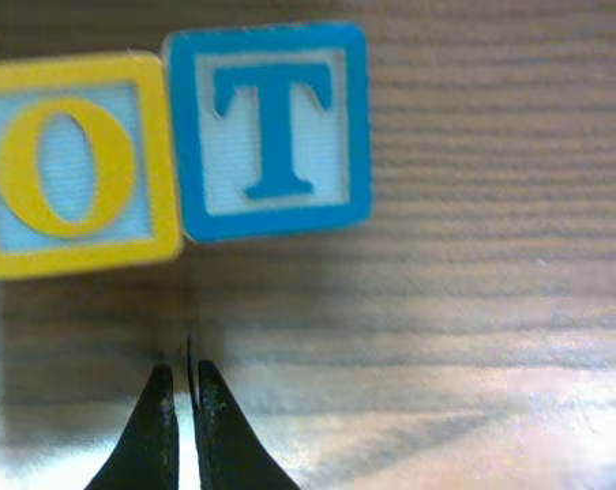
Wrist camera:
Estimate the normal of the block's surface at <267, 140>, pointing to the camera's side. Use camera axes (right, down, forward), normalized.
(0.40, 0.16, -0.90)
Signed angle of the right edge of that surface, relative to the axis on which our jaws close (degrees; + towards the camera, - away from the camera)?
-7
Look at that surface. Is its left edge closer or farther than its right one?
closer
